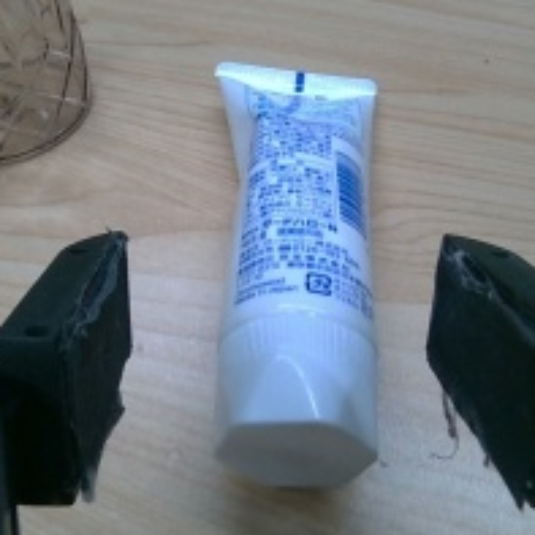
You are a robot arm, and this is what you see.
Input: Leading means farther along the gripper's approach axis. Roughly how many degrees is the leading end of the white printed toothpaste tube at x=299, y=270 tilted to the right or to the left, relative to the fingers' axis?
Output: right by 3°
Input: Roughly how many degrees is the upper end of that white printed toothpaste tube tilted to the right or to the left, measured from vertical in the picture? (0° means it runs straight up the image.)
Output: left by 2°
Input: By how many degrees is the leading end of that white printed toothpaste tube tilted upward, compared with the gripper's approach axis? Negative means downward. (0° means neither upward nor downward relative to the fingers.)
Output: 31
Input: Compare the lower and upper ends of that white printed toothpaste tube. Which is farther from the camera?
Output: upper
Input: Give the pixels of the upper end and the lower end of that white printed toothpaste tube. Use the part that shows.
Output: x=291, y=58 and x=306, y=484
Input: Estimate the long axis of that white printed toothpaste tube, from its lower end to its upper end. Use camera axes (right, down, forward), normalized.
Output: (0.01, -0.76, 0.65)
